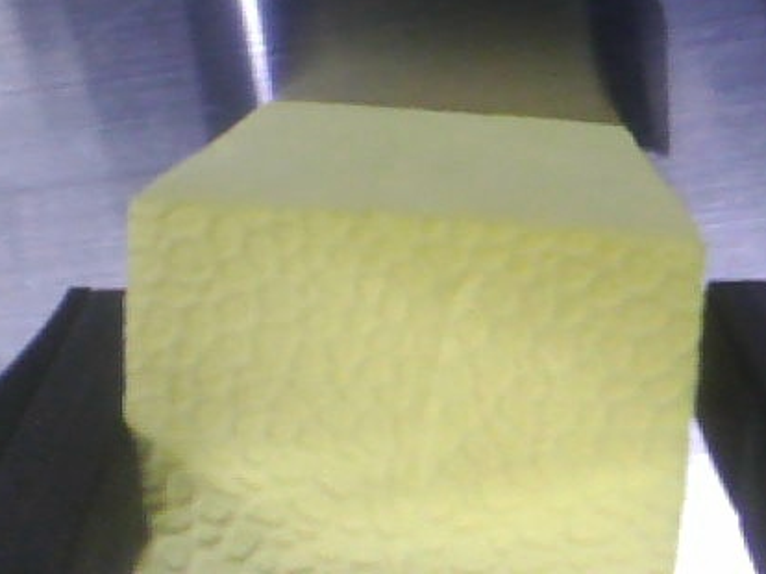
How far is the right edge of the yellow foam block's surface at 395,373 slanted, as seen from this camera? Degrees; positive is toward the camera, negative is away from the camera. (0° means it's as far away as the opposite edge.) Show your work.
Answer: Normal (right, down, forward): x=-0.09, y=0.22, z=-0.97
Result: 5
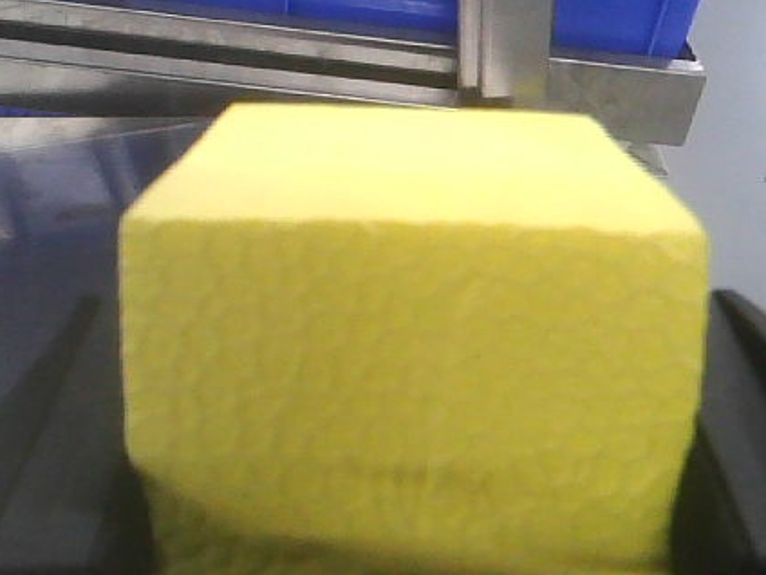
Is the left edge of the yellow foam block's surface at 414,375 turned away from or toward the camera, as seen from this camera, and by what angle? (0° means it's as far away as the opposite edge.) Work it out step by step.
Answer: Normal (right, down, forward): x=0.00, y=0.46, z=-0.89
Result: toward the camera by 2 deg
